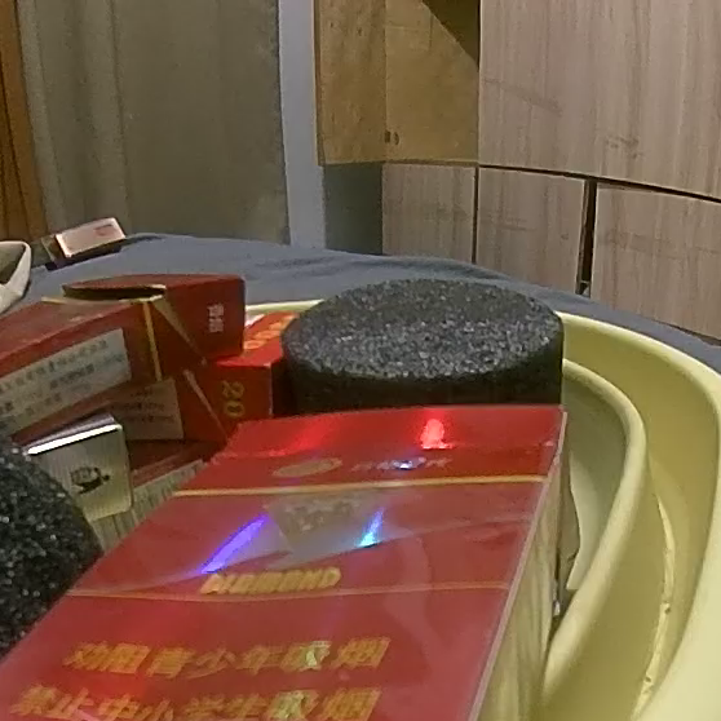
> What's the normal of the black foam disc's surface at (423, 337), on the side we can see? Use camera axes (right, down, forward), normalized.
x=-0.05, y=-0.90, z=-0.43
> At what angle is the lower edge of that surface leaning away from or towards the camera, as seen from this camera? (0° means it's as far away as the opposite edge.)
66 degrees towards the camera
